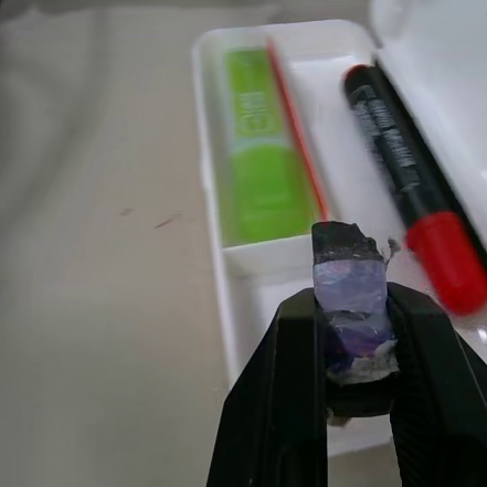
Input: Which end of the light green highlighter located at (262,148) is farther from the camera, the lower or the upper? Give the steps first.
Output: Ends: upper (244,48); lower (278,237)
Axis, lower to upper (right, down, forward): (-0.10, -0.81, 0.58)
Result: upper
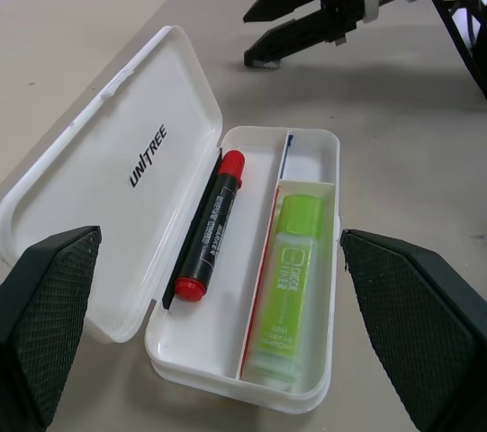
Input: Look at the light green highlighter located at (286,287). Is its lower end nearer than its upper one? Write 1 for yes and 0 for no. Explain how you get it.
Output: Ends: lower (266,386); upper (305,194)
Axis, upper to lower (right, down, forward): (-0.24, 0.74, -0.63)
Result: 1
